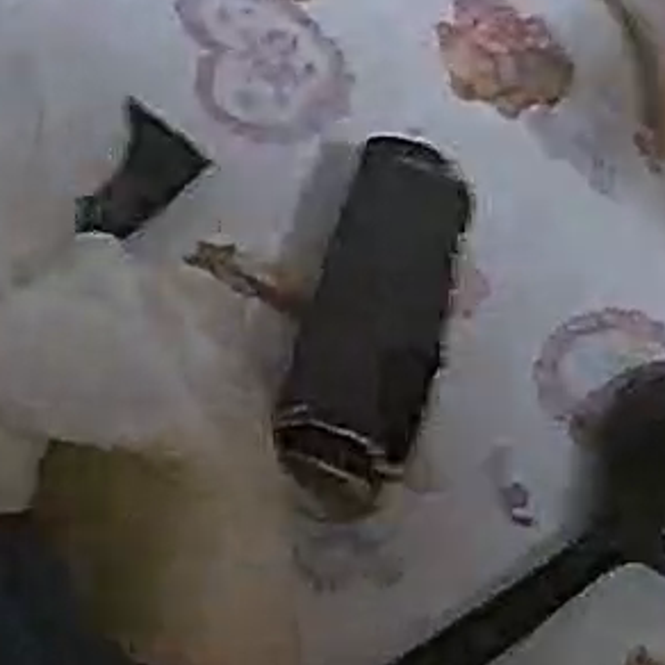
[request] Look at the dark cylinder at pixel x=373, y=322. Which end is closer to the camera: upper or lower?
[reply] lower
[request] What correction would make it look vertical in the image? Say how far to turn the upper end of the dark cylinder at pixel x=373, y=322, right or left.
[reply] turn it 14 deg left
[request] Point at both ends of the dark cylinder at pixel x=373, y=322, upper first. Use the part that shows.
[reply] x=414, y=140 and x=324, y=503
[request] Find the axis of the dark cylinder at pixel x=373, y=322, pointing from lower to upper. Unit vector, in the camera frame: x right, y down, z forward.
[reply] x=0.22, y=-0.78, z=0.58
